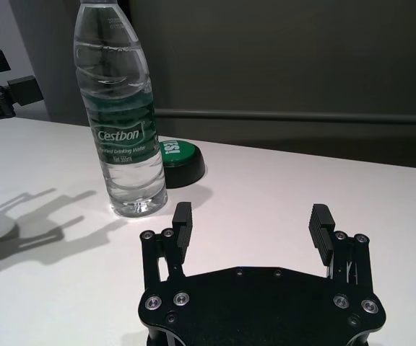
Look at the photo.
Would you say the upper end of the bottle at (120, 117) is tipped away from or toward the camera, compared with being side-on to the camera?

Toward

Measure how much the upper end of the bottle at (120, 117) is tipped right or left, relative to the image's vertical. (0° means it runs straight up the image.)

Left by 12 degrees

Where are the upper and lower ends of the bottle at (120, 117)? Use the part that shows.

(95, 0) and (142, 215)

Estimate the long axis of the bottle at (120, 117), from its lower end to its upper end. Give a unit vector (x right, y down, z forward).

(-0.06, -0.87, -0.49)

